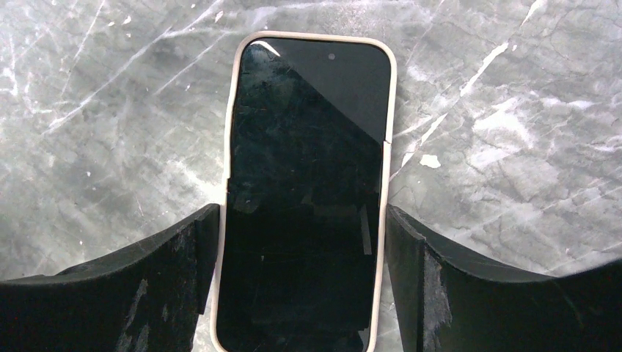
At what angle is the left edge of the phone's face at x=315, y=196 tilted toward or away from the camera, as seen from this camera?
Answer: Away by 4 degrees
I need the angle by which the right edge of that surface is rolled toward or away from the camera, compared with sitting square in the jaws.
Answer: Toward by 3 degrees
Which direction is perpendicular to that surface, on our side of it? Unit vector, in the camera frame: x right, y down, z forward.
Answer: [-0.08, -0.01, -1.00]
